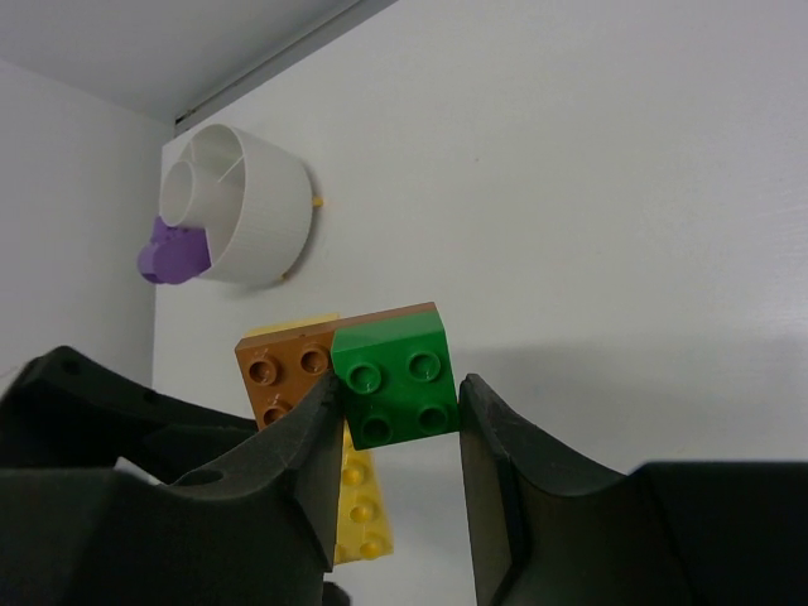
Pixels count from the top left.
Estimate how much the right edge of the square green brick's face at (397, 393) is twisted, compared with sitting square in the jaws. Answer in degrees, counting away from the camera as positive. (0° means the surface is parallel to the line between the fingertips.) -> 0
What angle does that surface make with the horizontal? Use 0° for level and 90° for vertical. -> 44 deg.
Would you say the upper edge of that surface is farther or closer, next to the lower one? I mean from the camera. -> Closer.
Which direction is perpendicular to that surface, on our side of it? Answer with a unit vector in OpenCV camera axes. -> x=-0.01, y=0.29, z=-0.96
